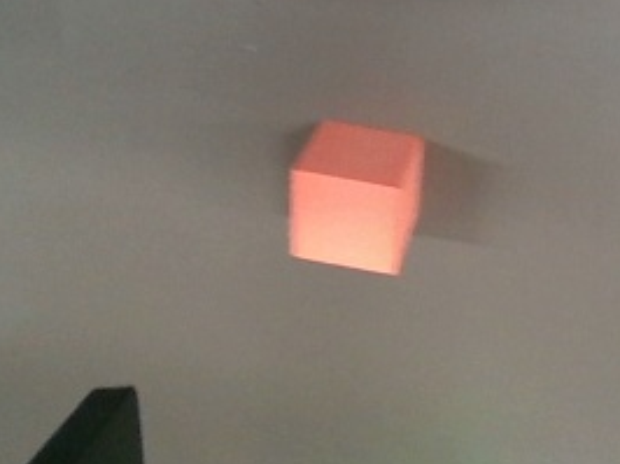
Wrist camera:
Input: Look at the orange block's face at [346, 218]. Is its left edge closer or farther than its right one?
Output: Farther.
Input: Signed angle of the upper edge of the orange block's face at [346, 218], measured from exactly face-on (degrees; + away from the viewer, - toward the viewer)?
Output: -34
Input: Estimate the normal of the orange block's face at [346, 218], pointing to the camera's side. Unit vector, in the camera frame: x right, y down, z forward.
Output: [-0.32, 0.54, -0.78]
